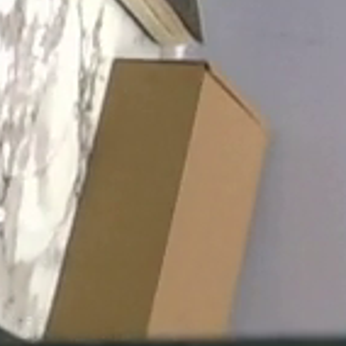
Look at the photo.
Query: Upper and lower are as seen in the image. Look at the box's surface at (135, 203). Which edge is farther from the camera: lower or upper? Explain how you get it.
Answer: Normal (right, down, forward): [-0.35, -0.31, -0.89]
Result: upper
